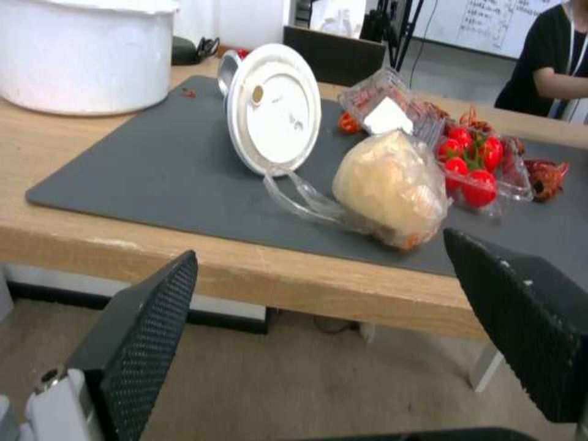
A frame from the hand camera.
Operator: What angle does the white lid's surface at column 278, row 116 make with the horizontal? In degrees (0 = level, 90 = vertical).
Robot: 72°
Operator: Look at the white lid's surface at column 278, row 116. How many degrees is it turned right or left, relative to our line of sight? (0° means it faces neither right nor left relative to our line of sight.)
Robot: Right by 22°
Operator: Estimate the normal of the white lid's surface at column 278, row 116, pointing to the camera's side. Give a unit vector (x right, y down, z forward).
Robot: [0.42, 0.20, -0.89]
